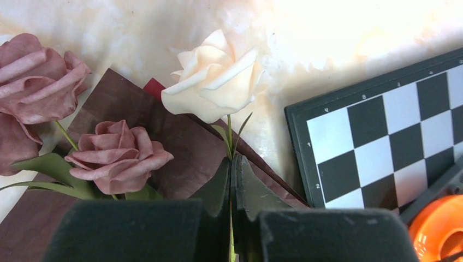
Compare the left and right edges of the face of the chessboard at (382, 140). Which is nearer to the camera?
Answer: left
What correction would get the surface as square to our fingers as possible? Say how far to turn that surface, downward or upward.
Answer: turn it 41 degrees down
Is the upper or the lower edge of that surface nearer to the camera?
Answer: upper
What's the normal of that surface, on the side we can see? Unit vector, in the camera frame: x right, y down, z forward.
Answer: x=0.24, y=0.15, z=-0.96
